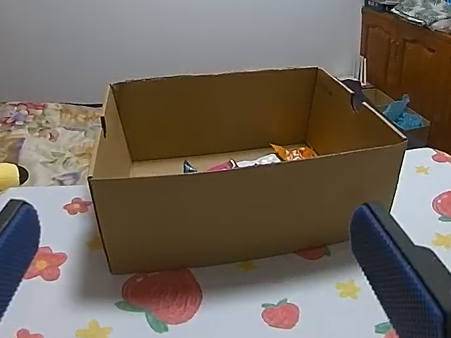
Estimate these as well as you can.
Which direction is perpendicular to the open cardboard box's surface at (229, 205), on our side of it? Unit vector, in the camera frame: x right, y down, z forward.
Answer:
[0.19, 0.57, -0.80]
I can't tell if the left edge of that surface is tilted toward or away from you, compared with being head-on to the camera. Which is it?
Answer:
toward
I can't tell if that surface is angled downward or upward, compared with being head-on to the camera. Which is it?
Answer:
down
